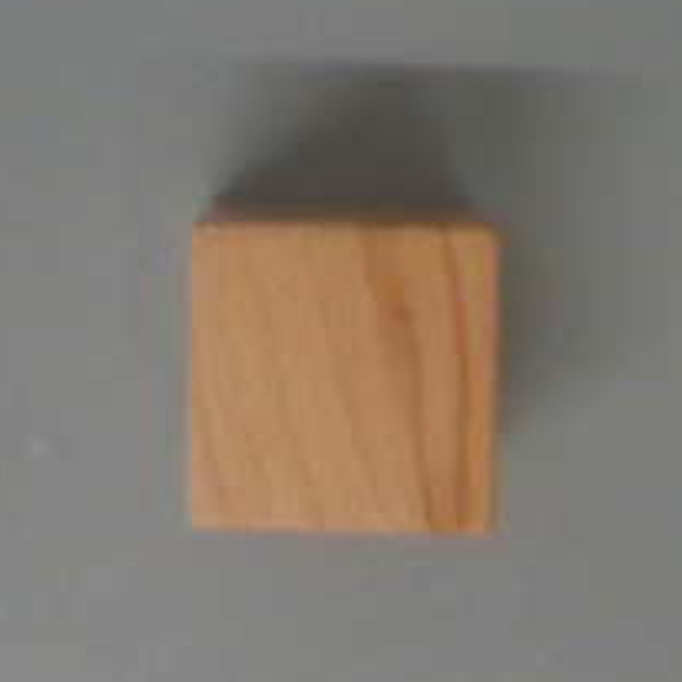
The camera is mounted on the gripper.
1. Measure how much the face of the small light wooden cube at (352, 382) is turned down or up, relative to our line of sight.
8° down.
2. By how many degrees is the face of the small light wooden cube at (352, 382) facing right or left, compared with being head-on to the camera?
1° right.
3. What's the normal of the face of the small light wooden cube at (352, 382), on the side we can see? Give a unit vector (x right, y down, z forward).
x=0.01, y=0.12, z=-0.99
